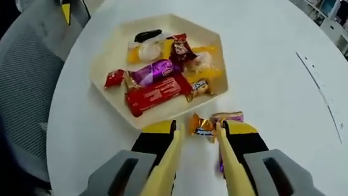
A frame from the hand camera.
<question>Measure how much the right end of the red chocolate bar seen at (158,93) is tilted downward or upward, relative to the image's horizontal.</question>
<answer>23 degrees upward</answer>
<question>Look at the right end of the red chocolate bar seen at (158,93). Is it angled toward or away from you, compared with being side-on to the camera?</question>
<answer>Away from me</answer>
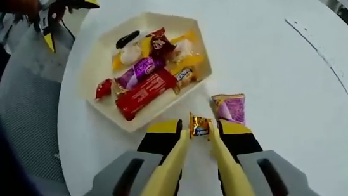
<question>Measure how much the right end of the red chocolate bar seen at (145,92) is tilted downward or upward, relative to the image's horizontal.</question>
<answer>36 degrees upward</answer>
